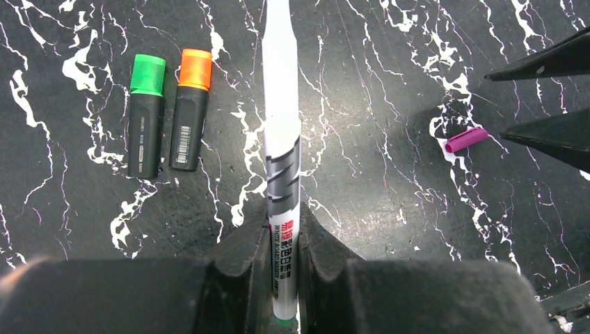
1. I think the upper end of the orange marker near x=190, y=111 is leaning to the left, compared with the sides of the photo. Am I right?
No.
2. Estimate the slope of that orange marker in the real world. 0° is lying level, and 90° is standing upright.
4°.
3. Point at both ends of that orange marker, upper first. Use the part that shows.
x=199, y=50 and x=181, y=169
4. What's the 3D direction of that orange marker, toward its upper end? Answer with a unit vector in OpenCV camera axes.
(0.16, -0.99, 0.00)
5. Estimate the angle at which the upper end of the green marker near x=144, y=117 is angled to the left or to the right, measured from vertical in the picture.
1° right.
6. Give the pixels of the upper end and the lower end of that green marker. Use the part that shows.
x=145, y=54 and x=143, y=177
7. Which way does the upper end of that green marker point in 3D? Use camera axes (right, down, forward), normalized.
(0.04, -1.00, -0.04)
